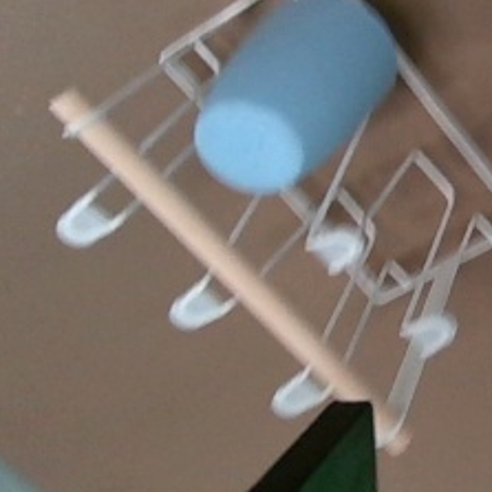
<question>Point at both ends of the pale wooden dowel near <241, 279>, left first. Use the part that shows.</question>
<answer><58, 97> and <408, 445></answer>
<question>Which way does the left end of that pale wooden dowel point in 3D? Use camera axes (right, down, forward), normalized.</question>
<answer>[-0.65, -0.73, -0.23]</answer>
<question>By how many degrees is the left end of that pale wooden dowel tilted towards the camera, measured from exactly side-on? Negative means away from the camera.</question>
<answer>15</answer>
